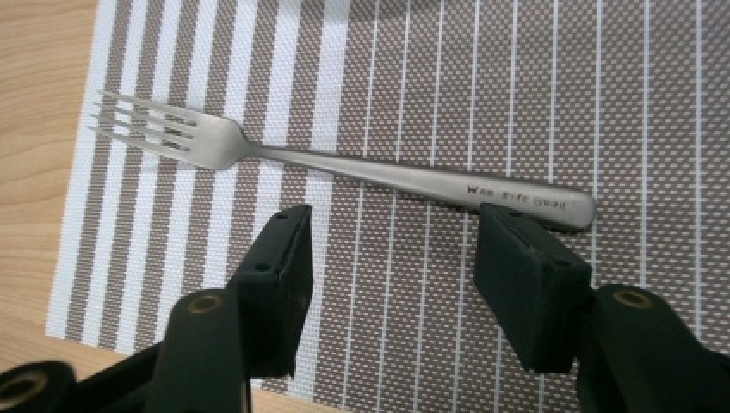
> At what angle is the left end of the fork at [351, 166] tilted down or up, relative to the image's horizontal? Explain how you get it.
Ends: left [91, 118]; right [595, 211]
Result: up by 11 deg
